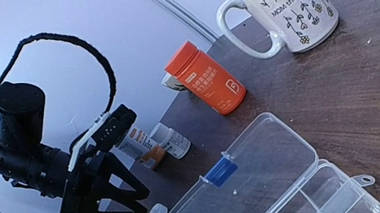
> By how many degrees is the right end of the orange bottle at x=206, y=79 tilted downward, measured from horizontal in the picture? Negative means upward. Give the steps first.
Ends: right x=238, y=105; left x=174, y=54
Result: 38
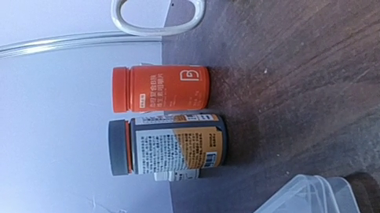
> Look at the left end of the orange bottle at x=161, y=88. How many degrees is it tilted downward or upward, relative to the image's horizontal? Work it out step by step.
Ends: left x=112, y=90; right x=209, y=89
Result: Downward by 1 degree
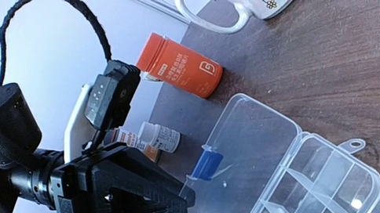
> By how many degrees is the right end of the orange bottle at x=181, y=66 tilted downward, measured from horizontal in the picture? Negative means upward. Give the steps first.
Ends: right x=217, y=85; left x=144, y=48
Result: 26
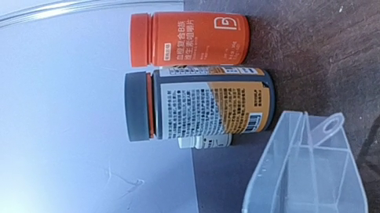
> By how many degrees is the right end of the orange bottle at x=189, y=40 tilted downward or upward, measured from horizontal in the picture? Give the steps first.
Ends: right x=249, y=40; left x=130, y=44
Result: Upward by 2 degrees
